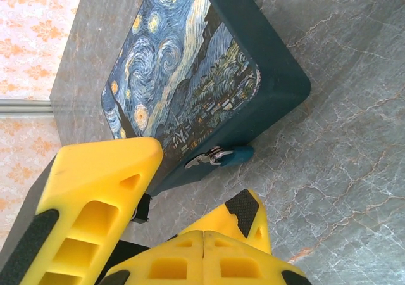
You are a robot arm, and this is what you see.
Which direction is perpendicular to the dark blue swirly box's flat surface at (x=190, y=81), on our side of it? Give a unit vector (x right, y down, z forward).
x=-0.71, y=0.11, z=-0.70
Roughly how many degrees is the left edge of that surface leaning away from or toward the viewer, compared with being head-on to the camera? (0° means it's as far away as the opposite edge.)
48° away from the viewer
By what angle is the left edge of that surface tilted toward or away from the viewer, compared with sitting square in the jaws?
45° away from the viewer
